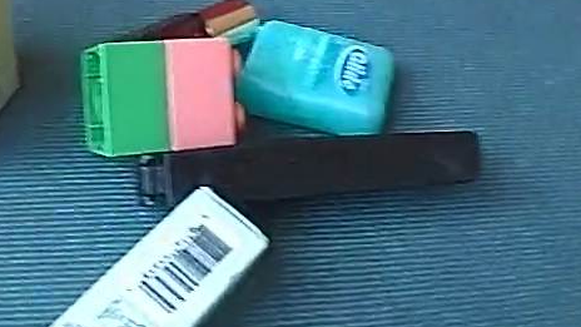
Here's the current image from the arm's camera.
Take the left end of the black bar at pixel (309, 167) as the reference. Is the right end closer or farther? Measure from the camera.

Farther

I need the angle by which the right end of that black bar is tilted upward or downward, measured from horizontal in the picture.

4 degrees upward

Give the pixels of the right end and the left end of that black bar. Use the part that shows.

(480, 156) and (138, 179)

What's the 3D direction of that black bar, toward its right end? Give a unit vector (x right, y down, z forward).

(0.97, -0.06, 0.23)

